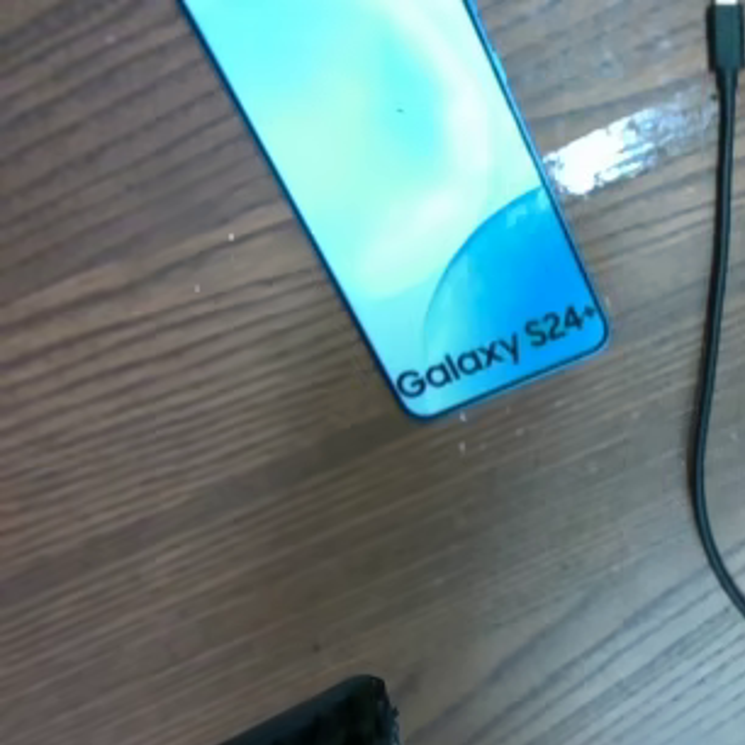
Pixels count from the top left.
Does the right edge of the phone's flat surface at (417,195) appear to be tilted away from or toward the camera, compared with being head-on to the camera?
toward the camera
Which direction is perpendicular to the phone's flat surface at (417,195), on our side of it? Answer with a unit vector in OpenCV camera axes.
x=-0.21, y=0.19, z=-0.96
